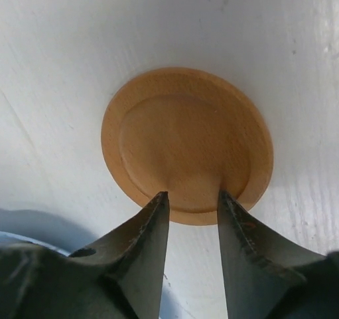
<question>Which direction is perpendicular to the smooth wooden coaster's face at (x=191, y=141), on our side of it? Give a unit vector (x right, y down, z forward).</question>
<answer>(-0.33, 0.50, -0.80)</answer>
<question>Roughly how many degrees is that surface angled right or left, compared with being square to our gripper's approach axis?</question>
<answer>16° left.</answer>
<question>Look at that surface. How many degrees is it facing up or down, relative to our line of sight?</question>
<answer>27° down.</answer>
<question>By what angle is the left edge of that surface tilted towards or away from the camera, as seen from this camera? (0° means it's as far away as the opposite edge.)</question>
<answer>17° away from the camera.</answer>
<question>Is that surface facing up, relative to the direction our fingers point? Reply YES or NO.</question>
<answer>YES</answer>
